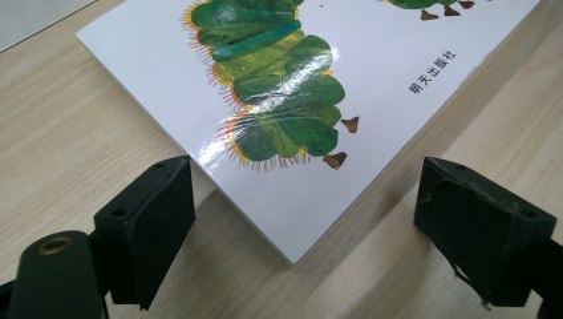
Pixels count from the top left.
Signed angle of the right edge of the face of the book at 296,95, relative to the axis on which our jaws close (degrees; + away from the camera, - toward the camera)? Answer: 0
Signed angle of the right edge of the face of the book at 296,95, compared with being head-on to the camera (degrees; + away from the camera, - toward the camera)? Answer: 3
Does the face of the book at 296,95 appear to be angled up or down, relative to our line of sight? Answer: Up
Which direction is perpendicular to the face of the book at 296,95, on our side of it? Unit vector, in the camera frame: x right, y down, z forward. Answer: (0.00, -0.38, -0.93)
